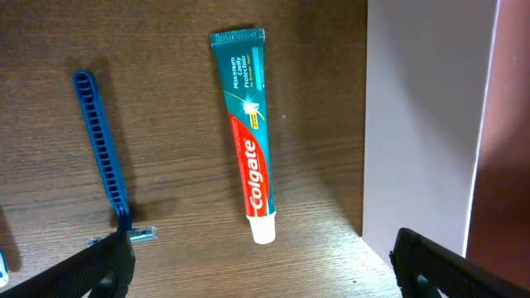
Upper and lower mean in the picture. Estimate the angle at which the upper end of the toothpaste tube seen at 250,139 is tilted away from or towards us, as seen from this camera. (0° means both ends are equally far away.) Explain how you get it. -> Ends: upper 235,30; lower 265,243
Axis, lower to upper (right, down, forward): [-0.13, -0.98, -0.13]
Result: Towards by 6°
